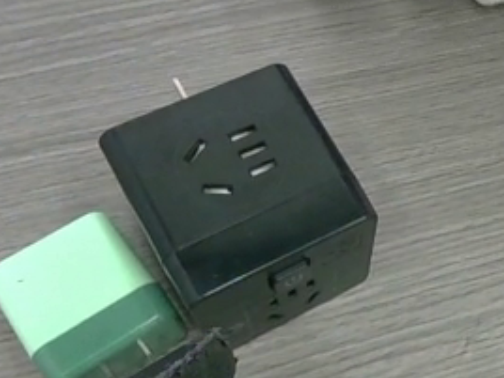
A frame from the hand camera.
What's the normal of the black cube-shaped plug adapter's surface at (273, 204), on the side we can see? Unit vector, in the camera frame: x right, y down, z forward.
x=-0.09, y=-0.43, z=-0.90
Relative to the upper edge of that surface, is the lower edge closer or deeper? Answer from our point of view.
closer
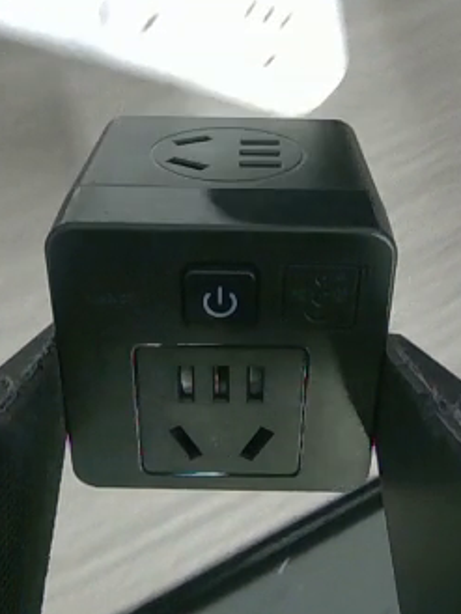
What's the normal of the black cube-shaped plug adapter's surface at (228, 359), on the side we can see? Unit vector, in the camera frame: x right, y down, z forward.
x=0.01, y=0.45, z=-0.89
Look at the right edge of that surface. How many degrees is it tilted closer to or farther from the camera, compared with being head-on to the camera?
farther by 1°
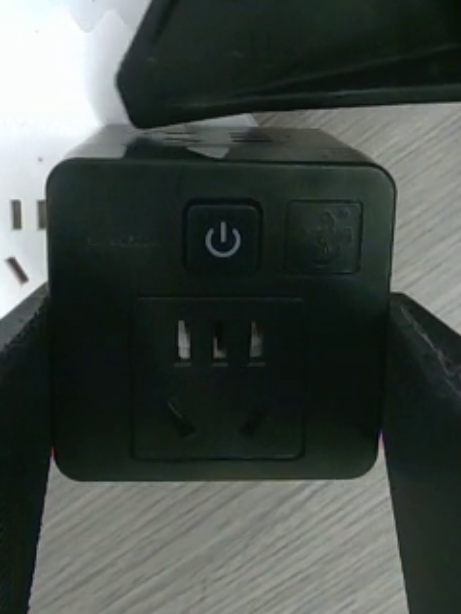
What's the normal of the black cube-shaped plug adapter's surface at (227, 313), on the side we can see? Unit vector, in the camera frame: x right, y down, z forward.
x=-0.02, y=0.30, z=-0.95
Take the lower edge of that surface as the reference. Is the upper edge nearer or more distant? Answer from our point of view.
nearer
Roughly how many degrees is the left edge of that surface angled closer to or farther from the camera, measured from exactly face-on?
farther by 2°
